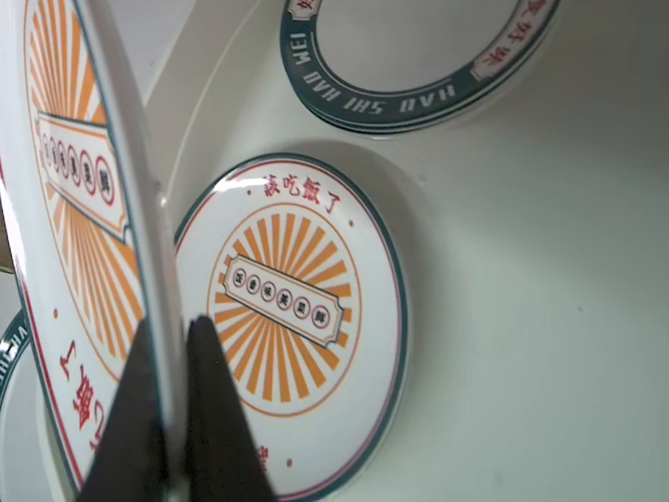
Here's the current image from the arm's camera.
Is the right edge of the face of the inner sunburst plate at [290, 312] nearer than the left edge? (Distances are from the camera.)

Yes.

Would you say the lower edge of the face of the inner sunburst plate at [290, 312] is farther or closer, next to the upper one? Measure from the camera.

Closer.

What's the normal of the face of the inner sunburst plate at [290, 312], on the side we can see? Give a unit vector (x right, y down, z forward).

(-0.47, -0.22, -0.85)

